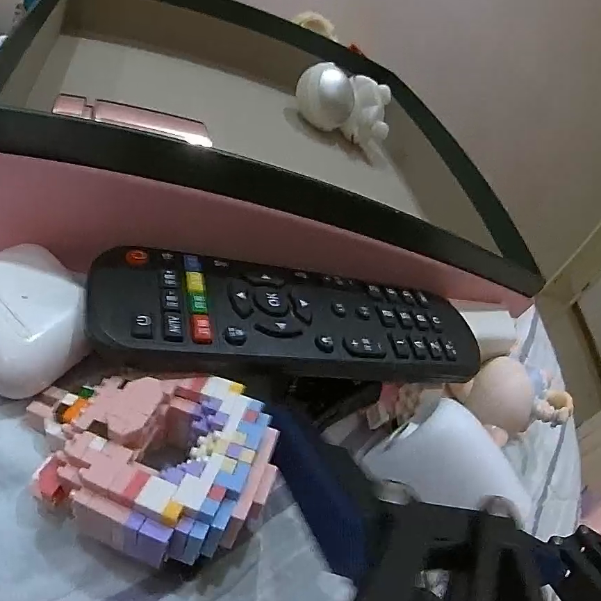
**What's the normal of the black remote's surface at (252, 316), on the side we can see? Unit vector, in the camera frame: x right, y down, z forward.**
(0.40, -0.69, -0.61)

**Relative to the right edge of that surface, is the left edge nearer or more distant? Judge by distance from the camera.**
nearer

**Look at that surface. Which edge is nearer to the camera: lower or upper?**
the lower edge

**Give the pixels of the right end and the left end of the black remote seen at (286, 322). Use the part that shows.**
(482, 348) and (86, 293)

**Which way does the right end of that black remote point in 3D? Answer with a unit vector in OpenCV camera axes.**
(0.88, 0.14, 0.45)

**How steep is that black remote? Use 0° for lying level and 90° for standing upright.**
6 degrees

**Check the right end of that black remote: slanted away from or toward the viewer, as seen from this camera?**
away from the viewer

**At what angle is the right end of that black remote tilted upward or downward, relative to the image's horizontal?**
downward by 8 degrees

